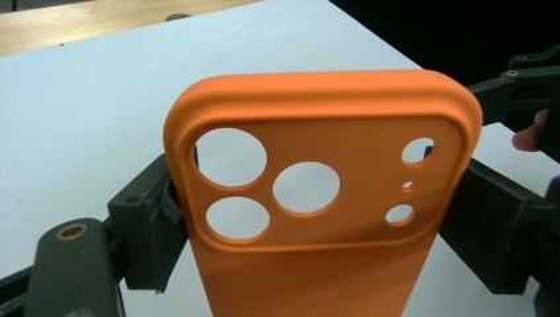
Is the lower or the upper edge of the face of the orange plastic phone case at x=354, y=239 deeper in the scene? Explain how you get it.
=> Normal (right, down, forward): [0.04, 0.49, -0.87]
Result: lower
